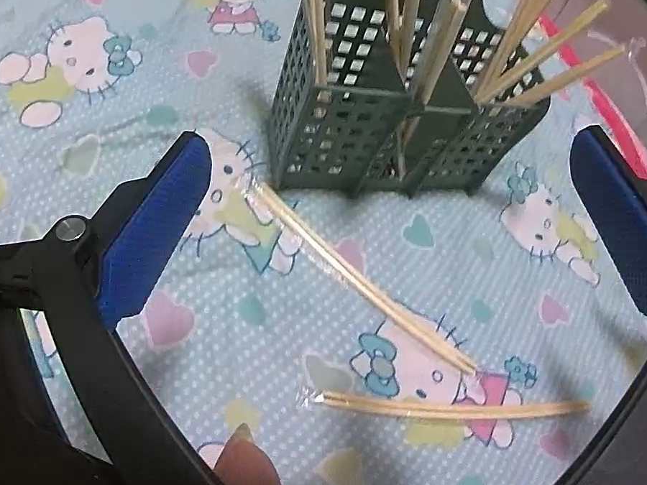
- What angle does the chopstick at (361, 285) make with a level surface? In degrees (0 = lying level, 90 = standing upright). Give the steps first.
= Ends: left (257, 184); right (475, 372)
Axis, right to left (right, down, forward): (-0.71, -0.70, 0.11)
Up: (0.28, -0.42, -0.86)
Result: 0 degrees
